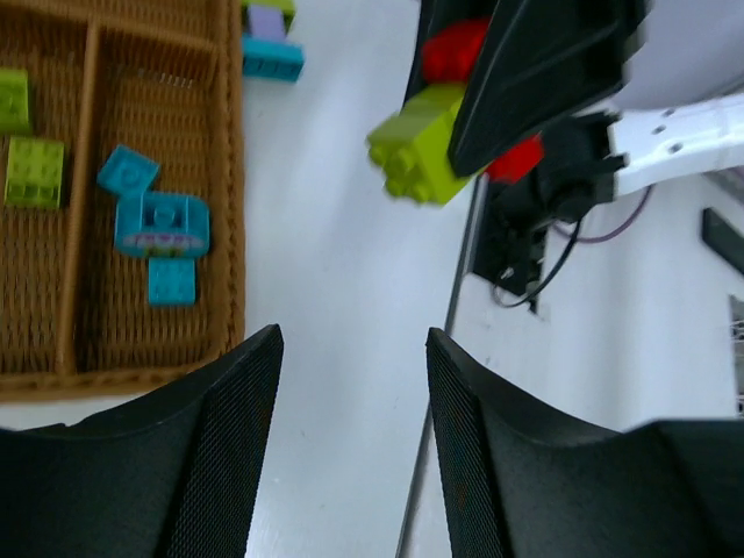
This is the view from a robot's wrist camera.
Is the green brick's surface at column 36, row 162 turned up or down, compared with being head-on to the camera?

up

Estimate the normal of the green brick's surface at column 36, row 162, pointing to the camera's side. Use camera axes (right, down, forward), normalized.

(0.42, -0.25, -0.87)

